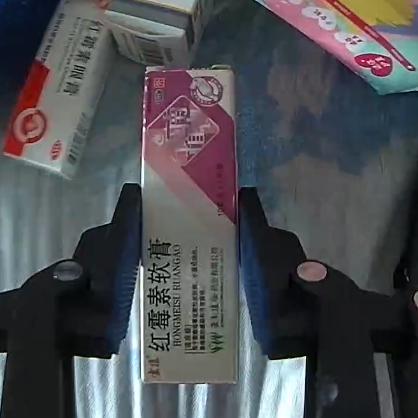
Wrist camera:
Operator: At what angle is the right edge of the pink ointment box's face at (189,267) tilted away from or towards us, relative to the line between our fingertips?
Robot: 2° towards
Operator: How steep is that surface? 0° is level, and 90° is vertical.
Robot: 4°
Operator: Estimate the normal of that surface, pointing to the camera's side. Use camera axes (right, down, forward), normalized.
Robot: [0.03, -0.12, -0.99]
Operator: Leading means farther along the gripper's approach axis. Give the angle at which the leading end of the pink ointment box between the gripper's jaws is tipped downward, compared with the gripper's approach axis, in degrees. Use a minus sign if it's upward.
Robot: -53
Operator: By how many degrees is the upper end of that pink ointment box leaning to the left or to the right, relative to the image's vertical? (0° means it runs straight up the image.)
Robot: 1° right
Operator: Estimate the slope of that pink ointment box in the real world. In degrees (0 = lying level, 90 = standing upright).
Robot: 2°
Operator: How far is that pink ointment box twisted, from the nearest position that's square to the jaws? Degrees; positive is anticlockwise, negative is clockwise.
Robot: -1
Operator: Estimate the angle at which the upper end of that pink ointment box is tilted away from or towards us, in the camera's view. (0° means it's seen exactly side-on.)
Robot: 4° away
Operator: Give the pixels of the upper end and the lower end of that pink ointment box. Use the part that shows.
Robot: (190,66) and (185,384)
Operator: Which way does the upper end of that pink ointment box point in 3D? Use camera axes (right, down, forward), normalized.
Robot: [0.00, -0.99, 0.11]
